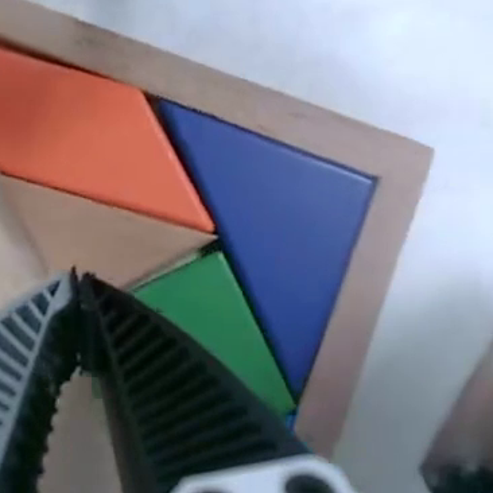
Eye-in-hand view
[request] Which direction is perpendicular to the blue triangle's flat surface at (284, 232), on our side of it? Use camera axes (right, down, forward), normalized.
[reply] [0.20, 0.01, -0.98]
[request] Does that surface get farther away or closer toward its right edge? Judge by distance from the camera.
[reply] Farther away.
